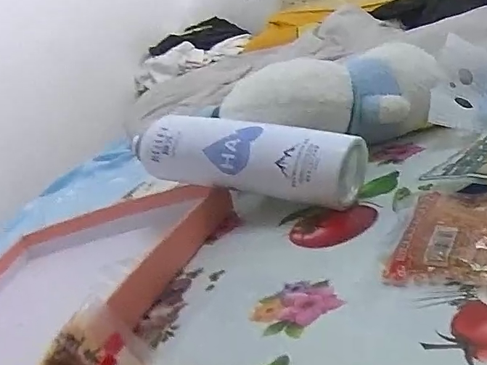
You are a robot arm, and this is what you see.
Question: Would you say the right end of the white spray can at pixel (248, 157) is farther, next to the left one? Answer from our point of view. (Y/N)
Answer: N

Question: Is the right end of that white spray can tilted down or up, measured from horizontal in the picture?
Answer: Down.

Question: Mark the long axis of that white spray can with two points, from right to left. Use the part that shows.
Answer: (363, 180) and (133, 141)

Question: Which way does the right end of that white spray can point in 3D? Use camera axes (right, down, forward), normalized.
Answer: x=0.82, y=0.19, z=-0.53

